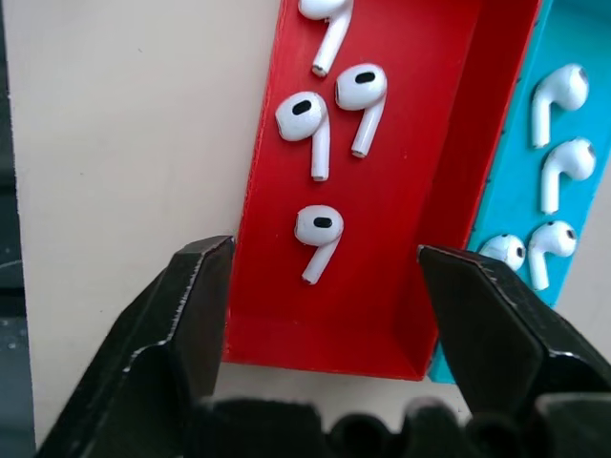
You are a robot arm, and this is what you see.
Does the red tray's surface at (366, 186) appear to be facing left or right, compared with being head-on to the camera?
right
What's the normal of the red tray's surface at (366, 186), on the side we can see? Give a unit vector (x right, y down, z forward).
(0.15, 0.22, -0.96)
